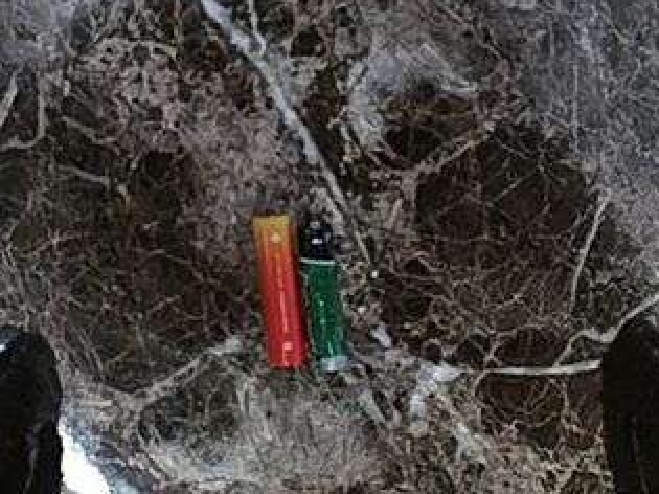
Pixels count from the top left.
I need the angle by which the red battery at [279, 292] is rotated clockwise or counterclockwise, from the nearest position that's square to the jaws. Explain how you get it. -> Ends: upper [273, 217]; lower [287, 368]
Axis, lower to upper (right, down, forward): x=-0.09, y=-0.99, z=-0.11
Fingers: x=-0.01, y=-0.69, z=0.72
Result: Counterclockwise by 5 degrees.
